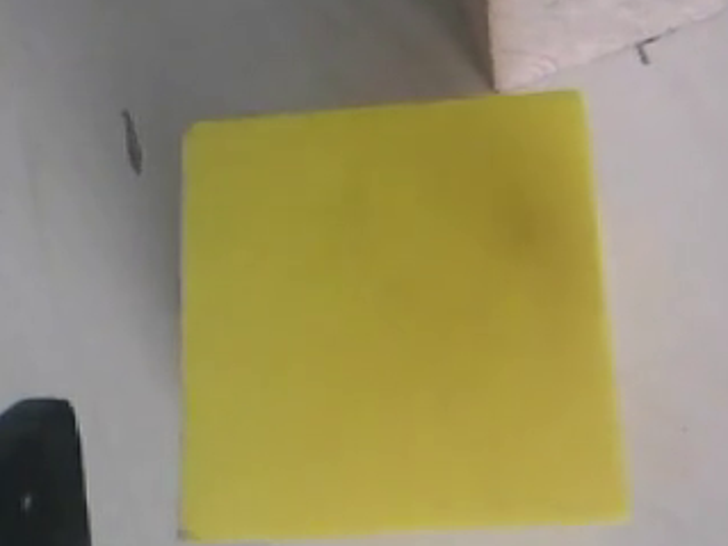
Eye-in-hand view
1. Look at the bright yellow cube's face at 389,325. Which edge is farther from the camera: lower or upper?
upper
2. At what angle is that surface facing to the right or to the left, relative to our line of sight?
7° left
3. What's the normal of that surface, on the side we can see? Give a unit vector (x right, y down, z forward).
[-0.15, -0.19, -0.97]
